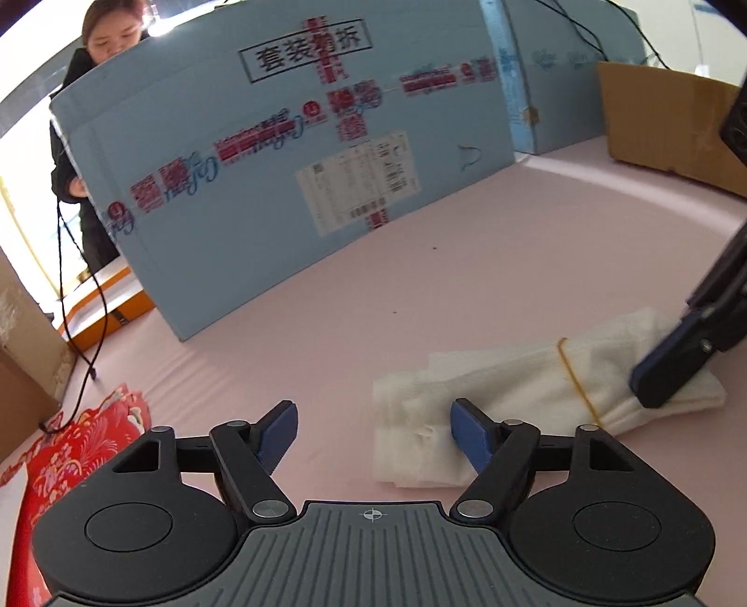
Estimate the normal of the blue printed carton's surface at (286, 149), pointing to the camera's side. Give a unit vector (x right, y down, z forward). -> (0.48, 0.38, -0.79)
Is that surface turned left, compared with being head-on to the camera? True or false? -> false
